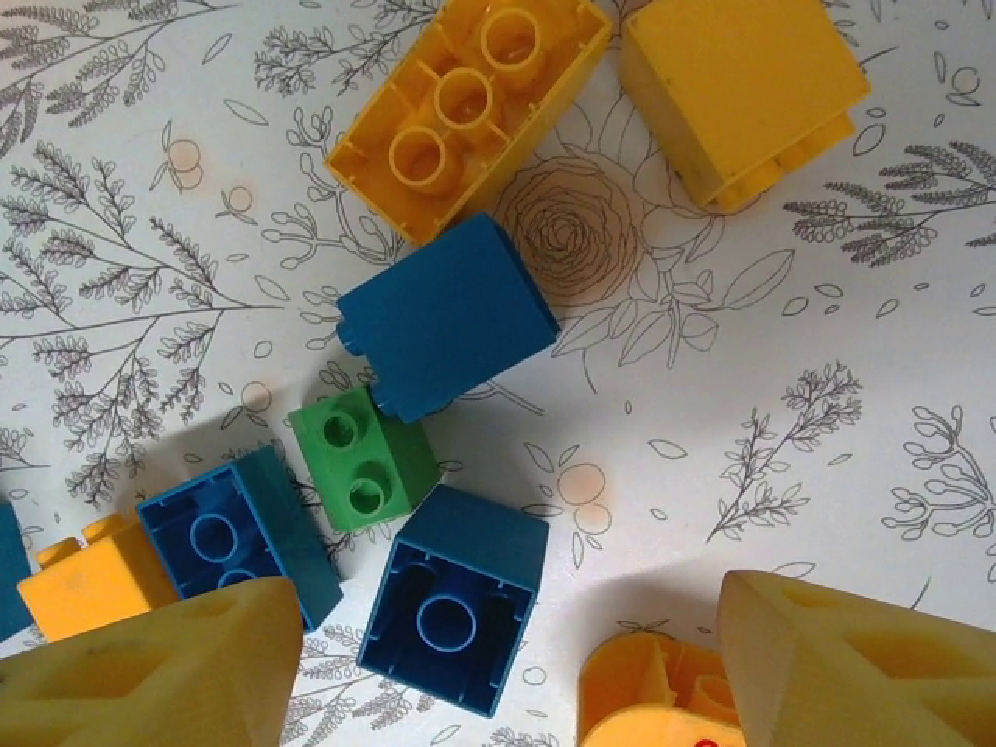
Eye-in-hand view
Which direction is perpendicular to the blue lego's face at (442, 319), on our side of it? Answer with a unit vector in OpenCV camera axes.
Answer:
x=-0.14, y=0.13, z=-0.98
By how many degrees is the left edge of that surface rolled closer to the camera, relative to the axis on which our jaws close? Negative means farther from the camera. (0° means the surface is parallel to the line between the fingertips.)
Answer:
-8
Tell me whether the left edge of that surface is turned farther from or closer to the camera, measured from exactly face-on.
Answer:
farther
